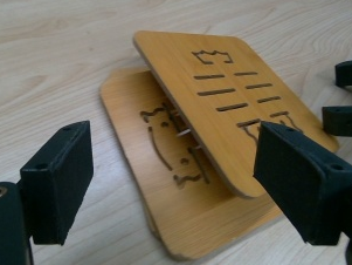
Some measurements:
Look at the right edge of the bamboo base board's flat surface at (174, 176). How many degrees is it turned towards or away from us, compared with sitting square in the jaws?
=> 8 degrees away
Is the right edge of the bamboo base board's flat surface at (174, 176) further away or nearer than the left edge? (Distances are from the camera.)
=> further away
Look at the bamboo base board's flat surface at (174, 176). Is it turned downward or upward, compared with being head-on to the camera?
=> up
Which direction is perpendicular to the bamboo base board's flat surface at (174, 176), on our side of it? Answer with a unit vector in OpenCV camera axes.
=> [0.23, -0.50, -0.83]
